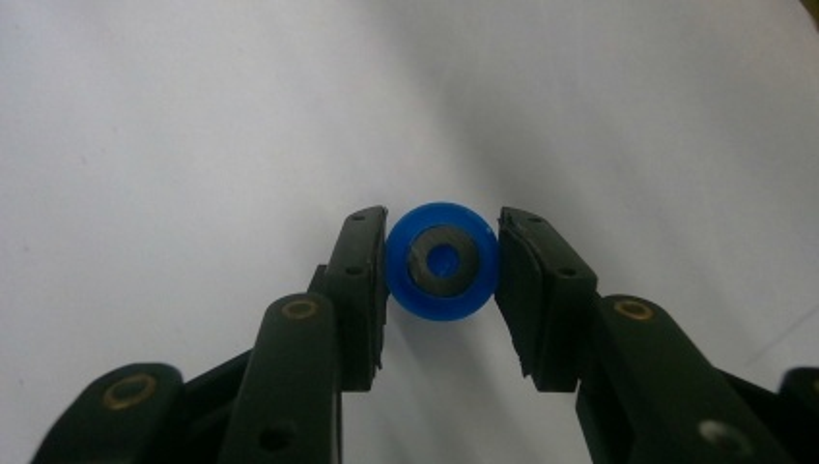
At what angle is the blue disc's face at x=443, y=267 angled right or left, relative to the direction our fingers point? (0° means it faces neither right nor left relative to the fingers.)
Left by 3°.
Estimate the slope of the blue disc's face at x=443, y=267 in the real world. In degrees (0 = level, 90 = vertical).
20°.
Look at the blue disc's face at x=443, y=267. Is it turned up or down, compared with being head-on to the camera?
Down.
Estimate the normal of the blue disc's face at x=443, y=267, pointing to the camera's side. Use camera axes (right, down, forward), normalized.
(-0.05, 0.14, -0.99)
